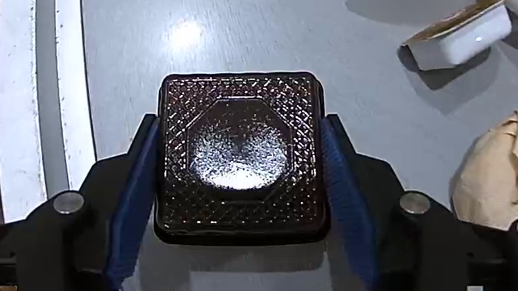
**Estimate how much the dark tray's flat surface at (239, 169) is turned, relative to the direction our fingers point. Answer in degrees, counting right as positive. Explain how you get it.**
Normal (right, down, forward): (0.04, -0.13, -0.99)
Fingers: (-0.06, -0.52, 0.85)
Result: -2

